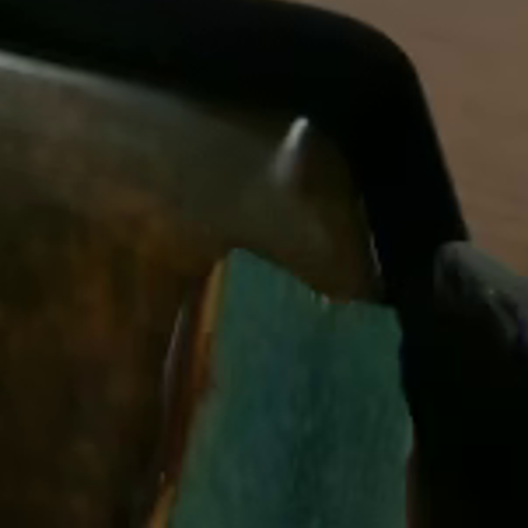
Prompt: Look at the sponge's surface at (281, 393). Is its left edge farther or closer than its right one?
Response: closer

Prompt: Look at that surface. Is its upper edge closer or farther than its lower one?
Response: farther

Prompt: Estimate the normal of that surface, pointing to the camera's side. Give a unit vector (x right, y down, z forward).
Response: [0.41, -0.56, -0.72]

